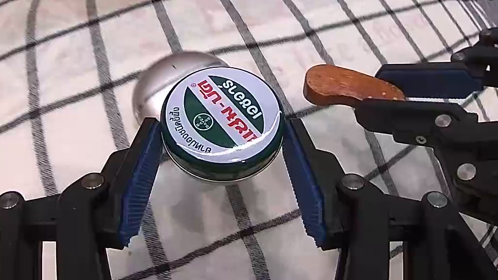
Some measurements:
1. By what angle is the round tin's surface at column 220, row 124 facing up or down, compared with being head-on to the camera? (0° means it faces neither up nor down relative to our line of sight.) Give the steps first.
Normal (right, down, forward): [0.10, -0.40, -0.91]
Result: Up by 27 deg.
